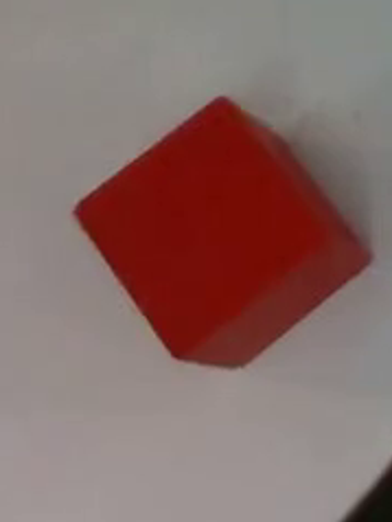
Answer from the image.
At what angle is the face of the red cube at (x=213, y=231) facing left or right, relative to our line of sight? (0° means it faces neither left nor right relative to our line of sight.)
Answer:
18 degrees left
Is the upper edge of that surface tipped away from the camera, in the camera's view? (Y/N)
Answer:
Y
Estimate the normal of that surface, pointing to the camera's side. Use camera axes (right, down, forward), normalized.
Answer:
[-0.32, -0.16, -0.94]
